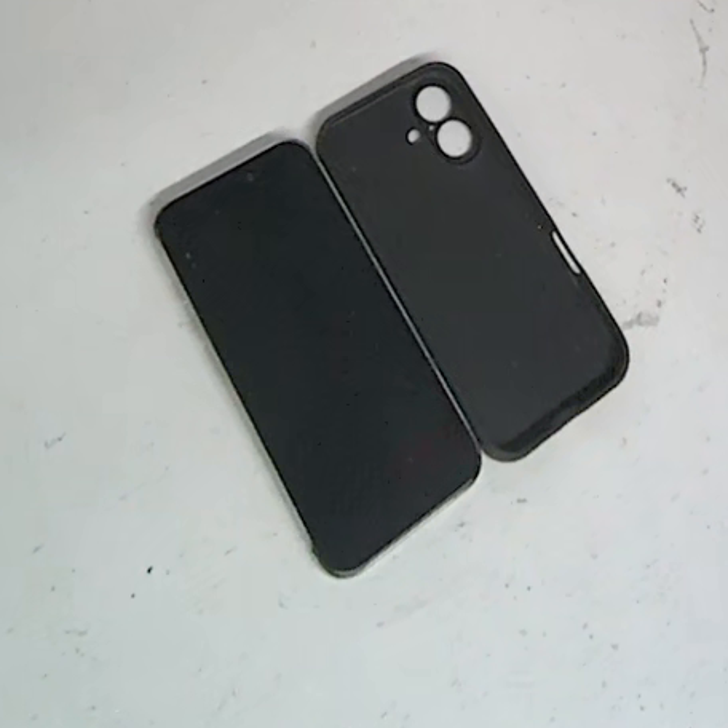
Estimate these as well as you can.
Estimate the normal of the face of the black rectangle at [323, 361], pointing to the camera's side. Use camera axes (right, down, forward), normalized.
[0.17, -0.21, -0.96]
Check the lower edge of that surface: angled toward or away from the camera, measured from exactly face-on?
toward
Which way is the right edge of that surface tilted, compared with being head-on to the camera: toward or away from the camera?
away
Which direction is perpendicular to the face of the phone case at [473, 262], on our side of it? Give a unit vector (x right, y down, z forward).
[0.18, -0.23, -0.96]
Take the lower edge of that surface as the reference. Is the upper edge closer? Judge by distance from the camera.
no
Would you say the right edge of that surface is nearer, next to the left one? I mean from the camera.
no
